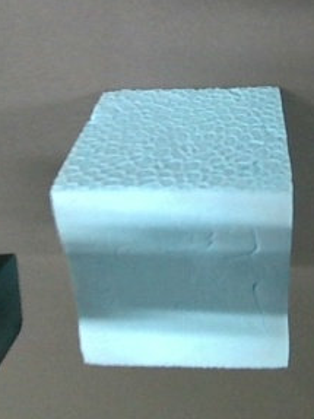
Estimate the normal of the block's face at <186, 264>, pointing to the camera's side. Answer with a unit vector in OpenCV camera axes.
x=-0.16, y=0.60, z=-0.79
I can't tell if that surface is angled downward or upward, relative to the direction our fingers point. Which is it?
down
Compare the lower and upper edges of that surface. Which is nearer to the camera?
the upper edge
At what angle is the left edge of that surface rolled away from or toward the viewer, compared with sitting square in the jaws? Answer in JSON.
{"direction": "away", "degrees": 4}
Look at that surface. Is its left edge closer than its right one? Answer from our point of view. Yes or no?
no
